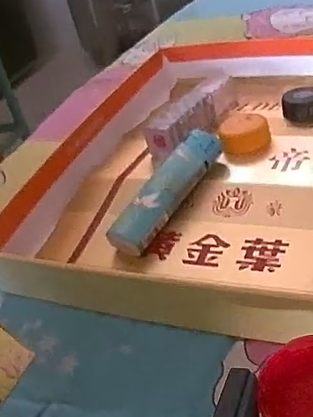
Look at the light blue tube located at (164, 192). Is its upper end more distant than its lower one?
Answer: Yes.
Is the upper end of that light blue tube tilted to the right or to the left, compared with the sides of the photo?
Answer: Right.
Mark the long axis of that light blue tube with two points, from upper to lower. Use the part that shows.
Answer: (214, 134) and (117, 252)
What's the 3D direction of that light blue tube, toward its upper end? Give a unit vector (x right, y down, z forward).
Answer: x=0.57, y=-0.71, z=0.41
